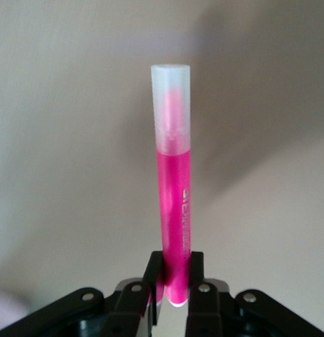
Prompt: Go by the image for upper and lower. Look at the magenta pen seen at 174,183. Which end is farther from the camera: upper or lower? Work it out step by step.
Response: Ends: upper 172,64; lower 177,305
Axis, lower to upper (right, down, forward): [-0.03, -0.92, -0.39]
Result: Lower.

